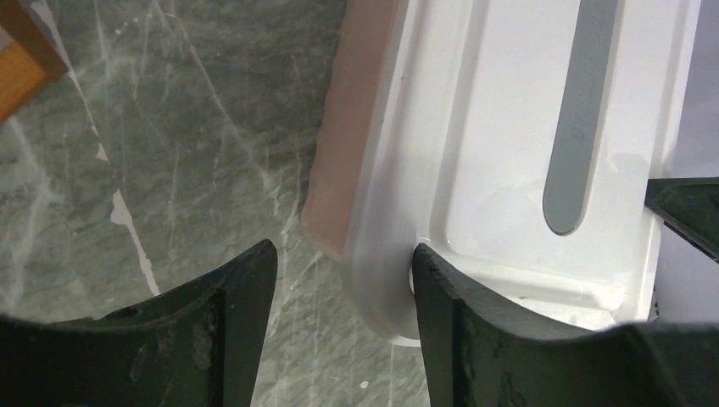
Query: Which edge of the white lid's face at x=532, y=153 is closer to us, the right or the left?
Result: the left edge
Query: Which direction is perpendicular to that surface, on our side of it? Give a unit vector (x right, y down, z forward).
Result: [0.41, 0.04, -0.91]
